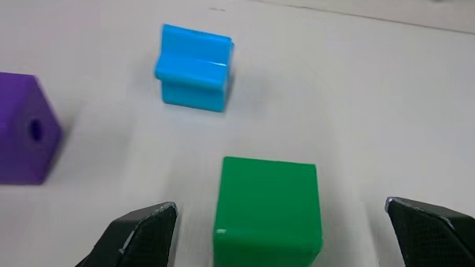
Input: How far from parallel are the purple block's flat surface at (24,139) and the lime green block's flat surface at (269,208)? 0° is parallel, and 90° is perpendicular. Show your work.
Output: Normal (right, down, forward): (1.00, 0.03, 0.07)
Other normal: (0.11, -0.71, -0.70)
Result: 88 deg
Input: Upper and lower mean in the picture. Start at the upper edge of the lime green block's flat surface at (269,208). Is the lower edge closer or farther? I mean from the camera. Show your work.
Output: Normal (right, down, forward): (0.11, -0.71, -0.70)
Result: closer
